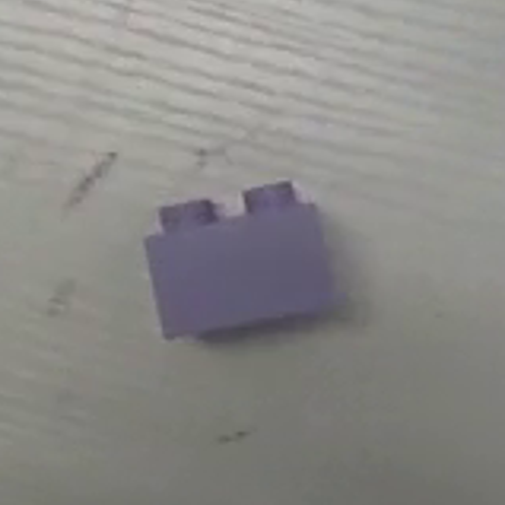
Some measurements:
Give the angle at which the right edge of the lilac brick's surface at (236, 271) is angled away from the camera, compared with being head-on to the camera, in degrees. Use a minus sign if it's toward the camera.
-3
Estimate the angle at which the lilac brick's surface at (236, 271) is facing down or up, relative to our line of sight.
1° down
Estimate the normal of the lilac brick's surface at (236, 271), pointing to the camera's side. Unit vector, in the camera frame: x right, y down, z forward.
x=-0.04, y=0.00, z=-1.00
